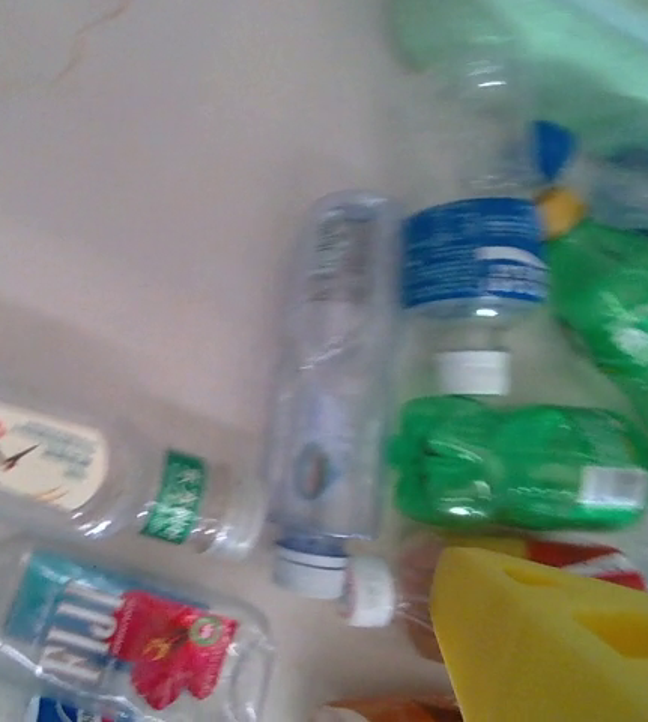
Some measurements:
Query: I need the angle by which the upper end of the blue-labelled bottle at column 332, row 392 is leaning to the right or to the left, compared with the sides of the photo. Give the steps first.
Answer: Ends: upper column 353, row 191; lower column 310, row 596
Result: 6° right.
